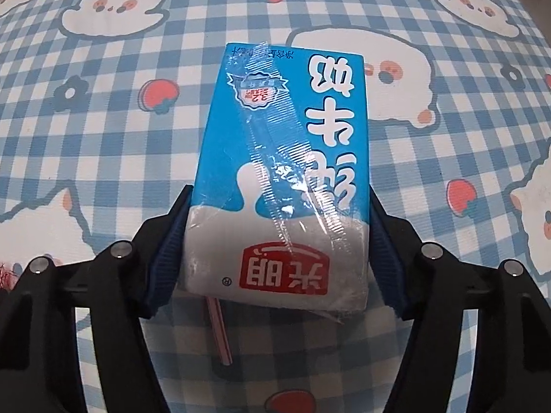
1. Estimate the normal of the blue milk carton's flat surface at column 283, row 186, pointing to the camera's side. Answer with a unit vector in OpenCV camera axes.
[0.01, -0.21, -0.98]
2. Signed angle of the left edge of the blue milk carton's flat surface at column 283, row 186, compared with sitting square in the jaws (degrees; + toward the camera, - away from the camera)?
1
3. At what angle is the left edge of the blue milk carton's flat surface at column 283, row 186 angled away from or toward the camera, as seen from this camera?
2 degrees toward.
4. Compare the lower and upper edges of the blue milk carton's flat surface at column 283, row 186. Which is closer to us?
Lower.
